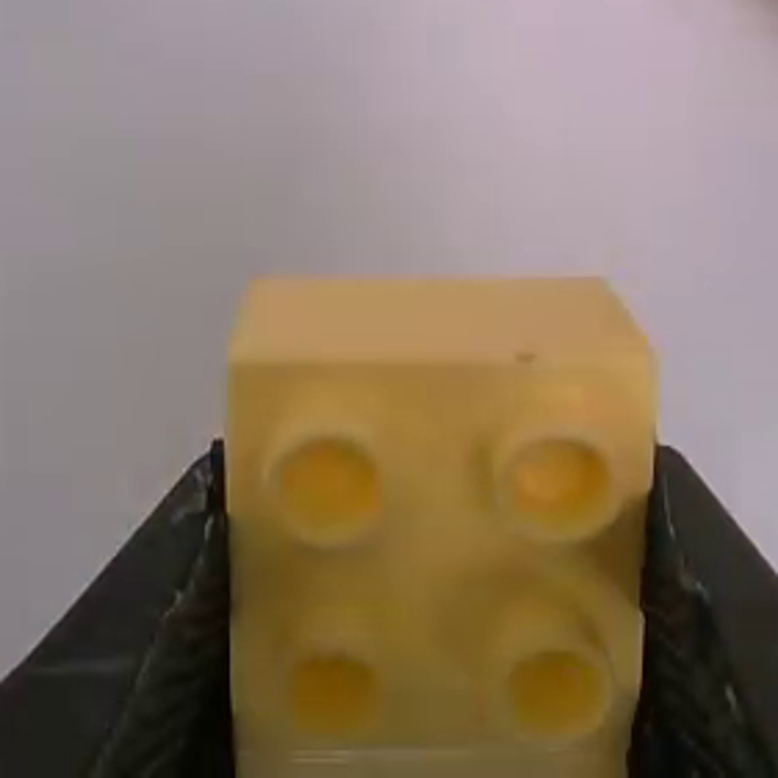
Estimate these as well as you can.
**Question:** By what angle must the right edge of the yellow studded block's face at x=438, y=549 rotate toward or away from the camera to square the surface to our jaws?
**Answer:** Turn it 1° away from the camera.

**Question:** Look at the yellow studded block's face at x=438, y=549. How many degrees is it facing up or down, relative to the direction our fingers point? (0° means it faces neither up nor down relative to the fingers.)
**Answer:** 24° up.

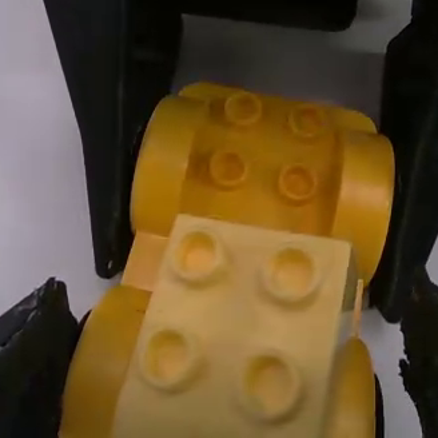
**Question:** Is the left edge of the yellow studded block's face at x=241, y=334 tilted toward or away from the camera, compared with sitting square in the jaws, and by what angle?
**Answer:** 5° away.

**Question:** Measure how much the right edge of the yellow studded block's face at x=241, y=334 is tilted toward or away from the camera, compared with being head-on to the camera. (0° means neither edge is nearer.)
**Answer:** 5° toward.

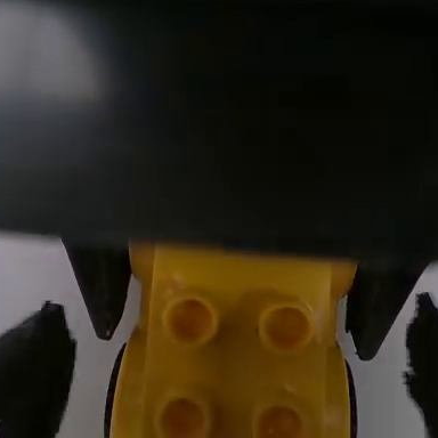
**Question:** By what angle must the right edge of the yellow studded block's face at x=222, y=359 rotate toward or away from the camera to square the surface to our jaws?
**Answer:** Turn it 1° toward the camera.

